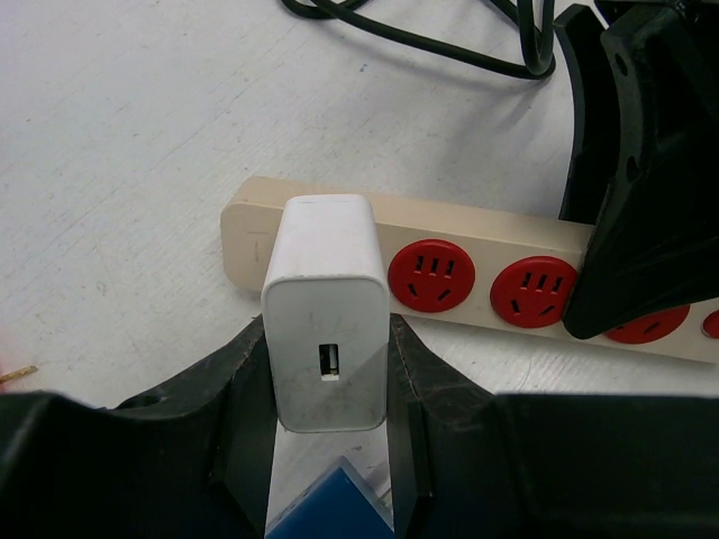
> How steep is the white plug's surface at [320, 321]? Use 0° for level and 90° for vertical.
42°.
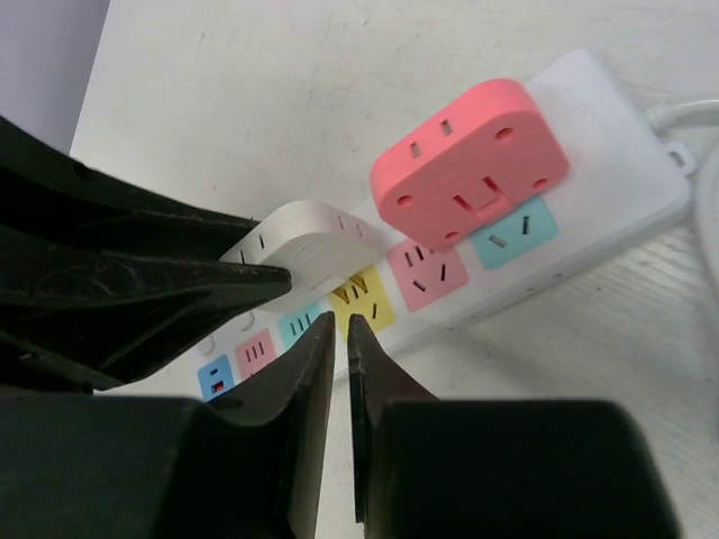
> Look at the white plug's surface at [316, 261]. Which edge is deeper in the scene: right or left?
The right edge.
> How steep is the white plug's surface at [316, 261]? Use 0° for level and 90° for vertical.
85°.
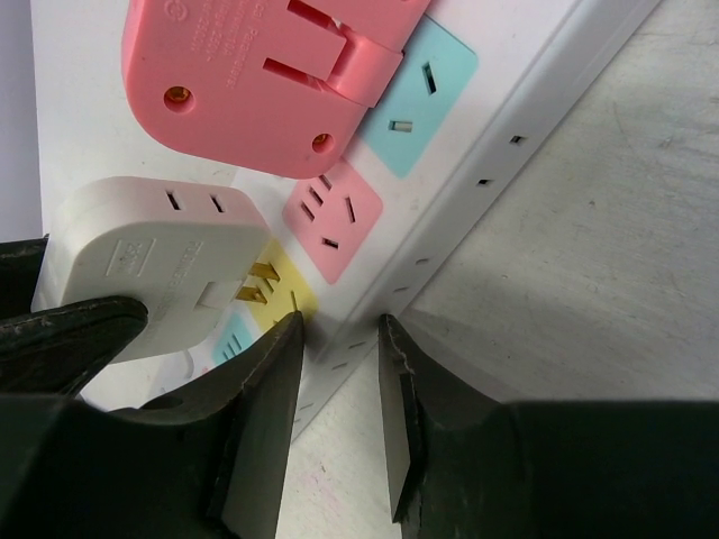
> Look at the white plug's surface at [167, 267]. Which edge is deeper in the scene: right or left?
The right edge.
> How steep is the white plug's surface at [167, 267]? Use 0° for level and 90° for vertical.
87°.
